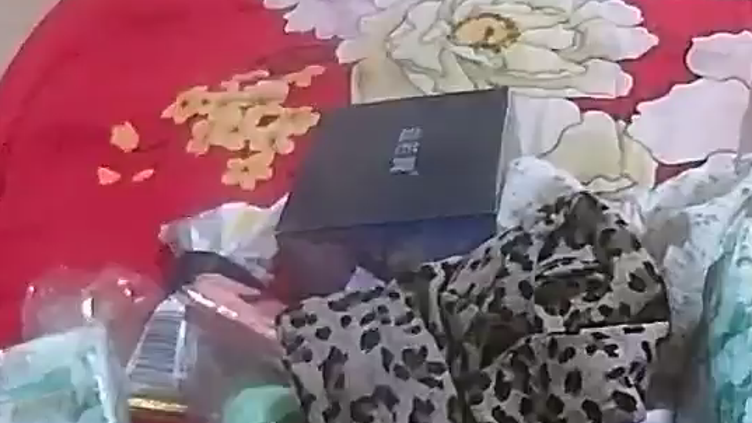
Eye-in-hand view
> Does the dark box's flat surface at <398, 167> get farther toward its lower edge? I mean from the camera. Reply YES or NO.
NO
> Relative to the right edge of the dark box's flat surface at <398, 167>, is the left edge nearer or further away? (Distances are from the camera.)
further away
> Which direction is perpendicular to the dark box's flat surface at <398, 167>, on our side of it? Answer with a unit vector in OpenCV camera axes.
x=-0.26, y=-0.76, z=-0.60
